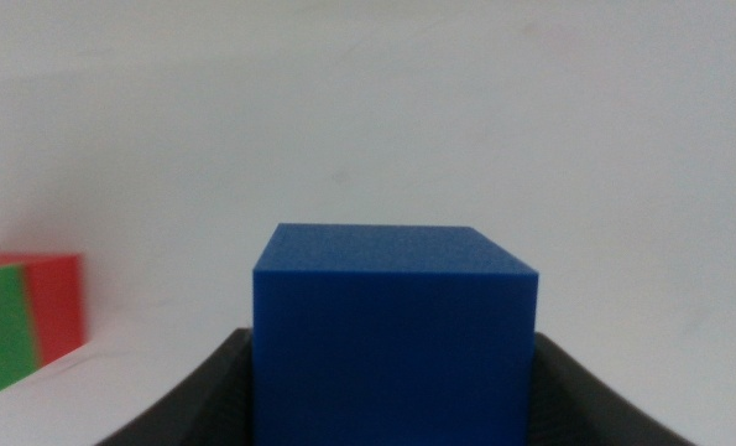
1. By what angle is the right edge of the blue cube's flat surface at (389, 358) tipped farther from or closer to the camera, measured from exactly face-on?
6 degrees farther.
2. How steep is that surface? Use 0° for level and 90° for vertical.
8 degrees.
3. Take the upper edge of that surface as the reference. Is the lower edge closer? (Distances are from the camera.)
No.
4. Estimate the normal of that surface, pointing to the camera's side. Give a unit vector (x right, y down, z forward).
x=0.06, y=0.13, z=-0.99
